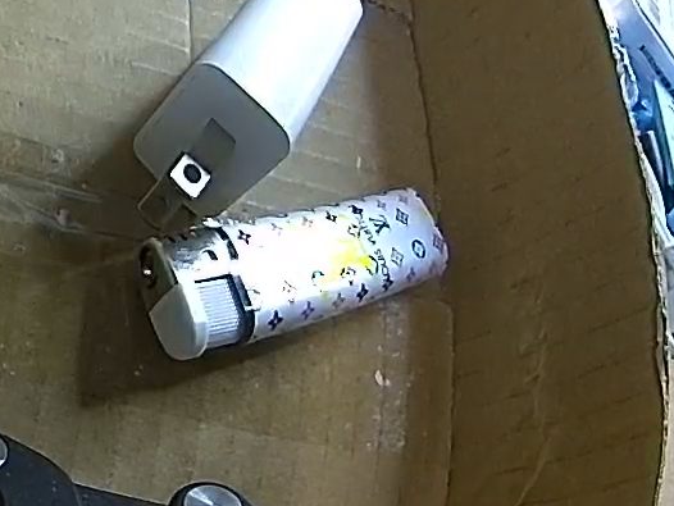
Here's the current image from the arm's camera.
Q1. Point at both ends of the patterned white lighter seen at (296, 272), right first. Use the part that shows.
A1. (441, 221) and (147, 313)

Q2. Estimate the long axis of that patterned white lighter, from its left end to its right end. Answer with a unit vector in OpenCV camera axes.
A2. [0.67, -0.18, 0.72]

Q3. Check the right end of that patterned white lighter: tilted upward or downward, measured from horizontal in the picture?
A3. Upward.

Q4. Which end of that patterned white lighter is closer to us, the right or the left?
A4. The left end.

